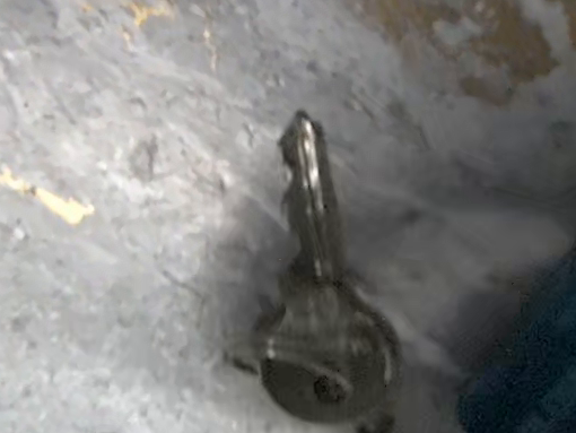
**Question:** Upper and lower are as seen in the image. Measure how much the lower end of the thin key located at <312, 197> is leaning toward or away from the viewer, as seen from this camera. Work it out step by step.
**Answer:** Ends: lower <325, 286>; upper <299, 112>
Axis, upper to lower (right, down, forward): x=0.15, y=0.92, z=0.37
Result: away by 21 deg

